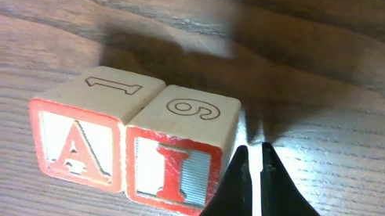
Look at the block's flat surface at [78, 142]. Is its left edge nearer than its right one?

no

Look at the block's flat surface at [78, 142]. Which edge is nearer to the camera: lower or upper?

the upper edge

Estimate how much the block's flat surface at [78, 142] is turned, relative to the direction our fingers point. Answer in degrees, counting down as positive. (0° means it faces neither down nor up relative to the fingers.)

-7

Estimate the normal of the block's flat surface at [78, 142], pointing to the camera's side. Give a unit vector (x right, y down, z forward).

x=-0.36, y=0.41, z=-0.84

